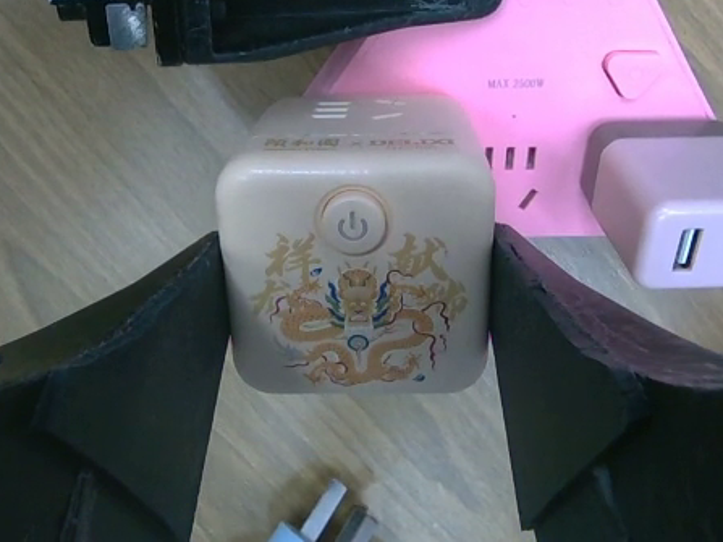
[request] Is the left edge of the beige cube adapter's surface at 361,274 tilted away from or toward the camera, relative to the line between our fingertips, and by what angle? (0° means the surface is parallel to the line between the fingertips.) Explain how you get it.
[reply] Normal (right, down, forward): (-0.03, 0.40, -0.92)
Line between the fingertips: (1.00, -0.01, -0.04)
Result: 0 degrees.
